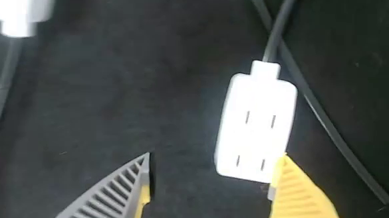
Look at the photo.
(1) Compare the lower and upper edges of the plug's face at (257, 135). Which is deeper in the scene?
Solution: Lower.
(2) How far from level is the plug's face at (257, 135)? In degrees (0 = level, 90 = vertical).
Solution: 8°.
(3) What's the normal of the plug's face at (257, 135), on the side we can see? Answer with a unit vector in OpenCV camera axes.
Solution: (-0.06, 0.11, -0.99)
